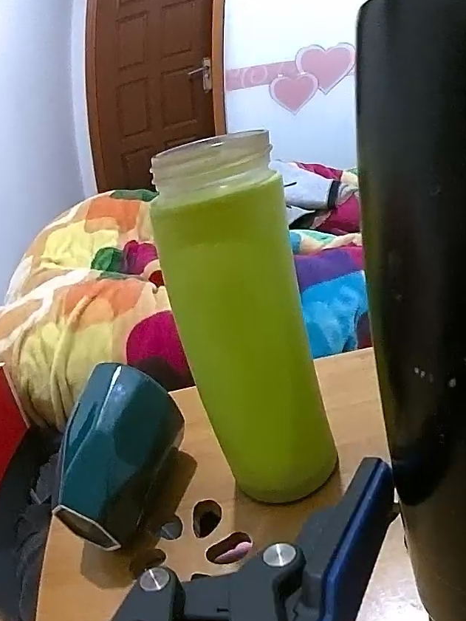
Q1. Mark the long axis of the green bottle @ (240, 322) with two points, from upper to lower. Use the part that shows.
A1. (207, 139) and (301, 499)

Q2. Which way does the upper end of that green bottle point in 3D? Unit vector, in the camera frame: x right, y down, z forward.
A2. (-0.26, -0.89, -0.38)

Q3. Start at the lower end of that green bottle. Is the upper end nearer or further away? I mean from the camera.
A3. Nearer.

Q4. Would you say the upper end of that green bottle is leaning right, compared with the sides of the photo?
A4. No.

